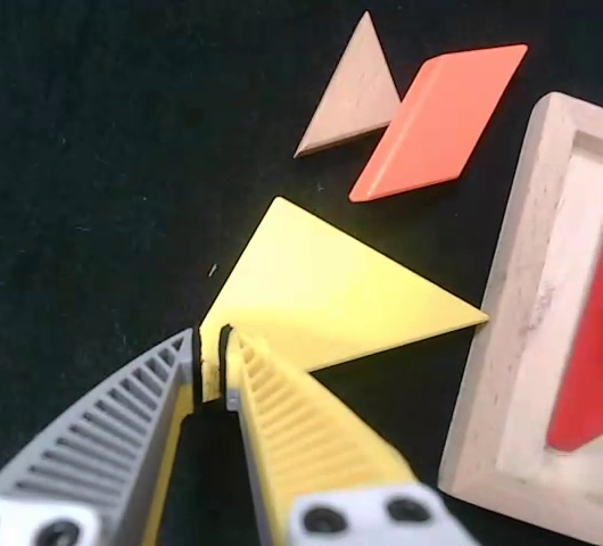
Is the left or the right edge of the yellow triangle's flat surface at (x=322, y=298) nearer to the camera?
Left.
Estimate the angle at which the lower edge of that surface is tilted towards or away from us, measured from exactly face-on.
Towards by 5°.
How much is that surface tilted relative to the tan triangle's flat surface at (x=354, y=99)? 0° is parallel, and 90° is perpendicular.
3°.
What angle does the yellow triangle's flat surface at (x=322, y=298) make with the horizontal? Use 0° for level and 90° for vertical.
5°.
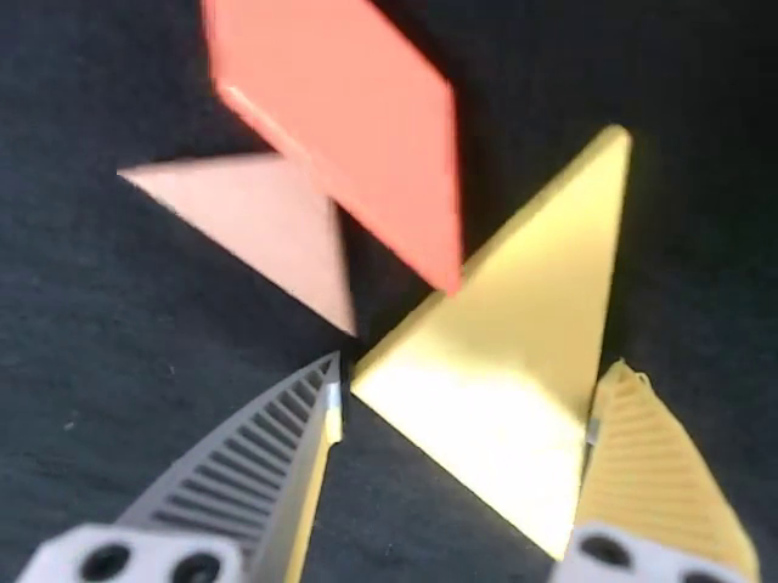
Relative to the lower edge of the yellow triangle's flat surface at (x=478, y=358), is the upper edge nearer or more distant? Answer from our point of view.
Nearer.
